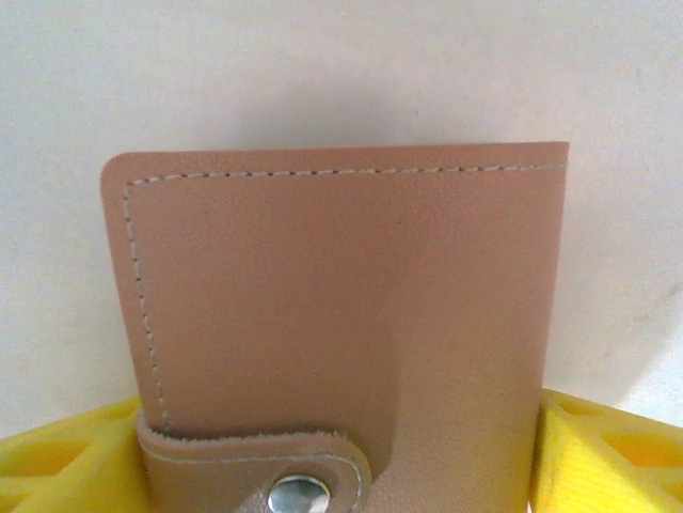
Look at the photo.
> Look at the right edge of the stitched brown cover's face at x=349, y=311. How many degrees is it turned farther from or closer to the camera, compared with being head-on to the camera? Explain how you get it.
Normal (right, down, forward): (0.07, 0.22, -0.97)
Result: 6° farther from the camera
